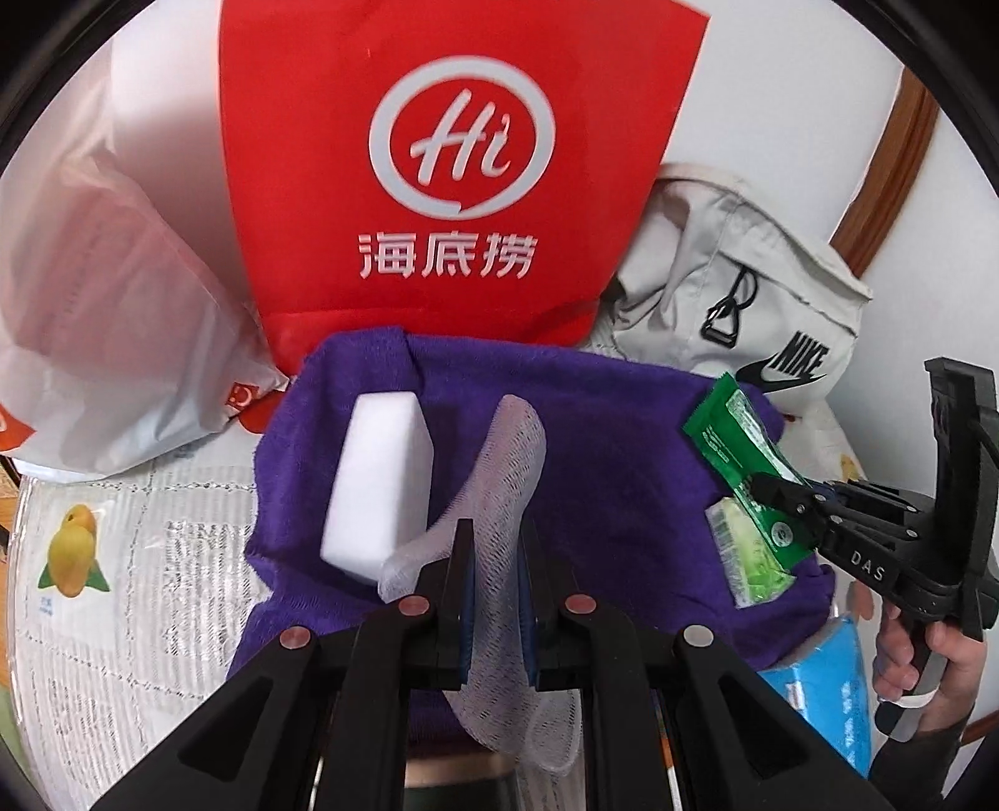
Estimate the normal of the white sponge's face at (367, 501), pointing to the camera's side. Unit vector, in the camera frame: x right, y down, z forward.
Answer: x=0.48, y=-0.48, z=-0.73
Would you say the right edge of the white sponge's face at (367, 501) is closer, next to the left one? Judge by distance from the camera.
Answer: no
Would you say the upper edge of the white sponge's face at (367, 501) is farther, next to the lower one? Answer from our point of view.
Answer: yes
